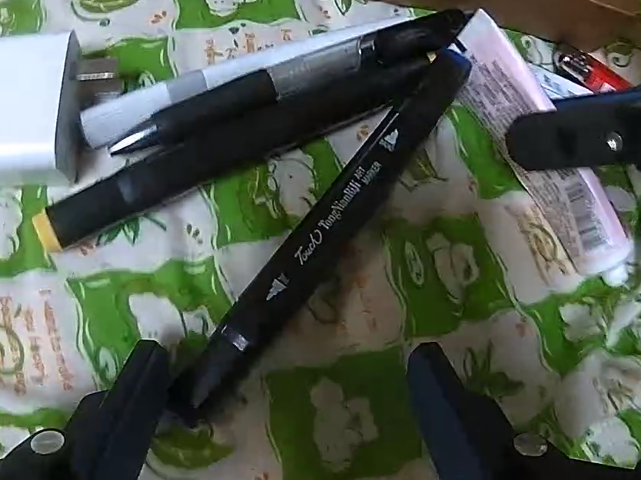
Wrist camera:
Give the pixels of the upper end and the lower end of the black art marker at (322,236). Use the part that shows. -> (461,54) and (177,414)
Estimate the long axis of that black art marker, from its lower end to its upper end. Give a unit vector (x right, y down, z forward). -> [0.59, -0.75, 0.29]
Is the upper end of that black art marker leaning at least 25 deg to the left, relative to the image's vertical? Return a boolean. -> False
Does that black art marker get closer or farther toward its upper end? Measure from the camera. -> Farther.
